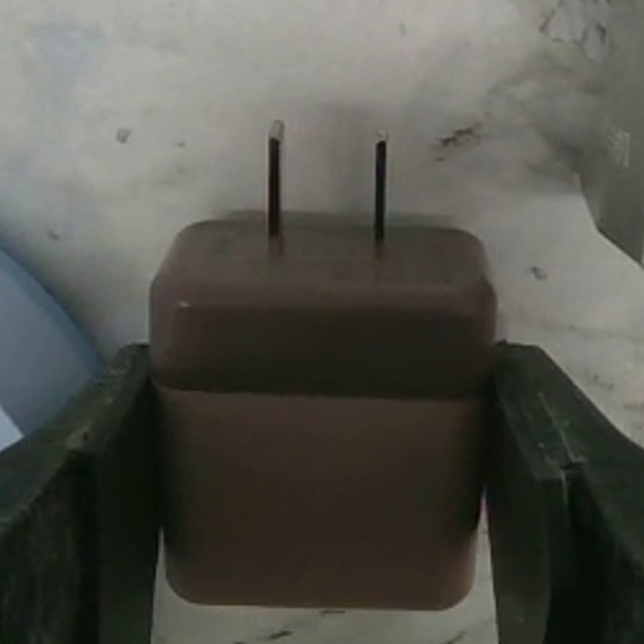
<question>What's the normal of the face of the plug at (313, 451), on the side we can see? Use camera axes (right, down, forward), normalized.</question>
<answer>x=-0.06, y=0.39, z=-0.92</answer>
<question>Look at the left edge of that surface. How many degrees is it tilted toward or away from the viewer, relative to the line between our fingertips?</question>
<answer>1° away from the viewer.</answer>
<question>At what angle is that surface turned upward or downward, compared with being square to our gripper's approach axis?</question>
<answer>32° upward.</answer>
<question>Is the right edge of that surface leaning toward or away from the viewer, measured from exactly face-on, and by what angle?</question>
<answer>4° toward the viewer.</answer>
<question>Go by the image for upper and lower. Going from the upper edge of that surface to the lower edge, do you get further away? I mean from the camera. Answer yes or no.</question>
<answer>Yes.</answer>
